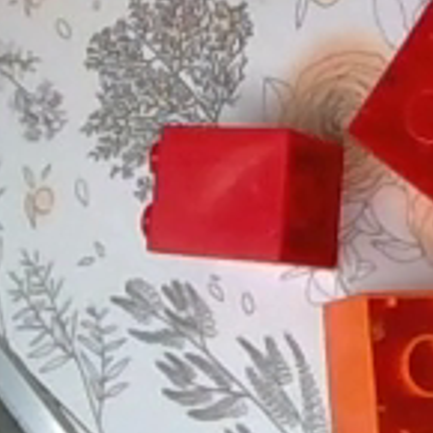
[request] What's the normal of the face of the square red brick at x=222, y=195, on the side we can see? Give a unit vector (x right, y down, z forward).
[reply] x=-0.51, y=-0.09, z=-0.86
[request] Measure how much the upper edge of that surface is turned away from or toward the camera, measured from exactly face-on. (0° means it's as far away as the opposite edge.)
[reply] 7 degrees away
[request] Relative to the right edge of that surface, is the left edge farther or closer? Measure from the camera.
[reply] farther
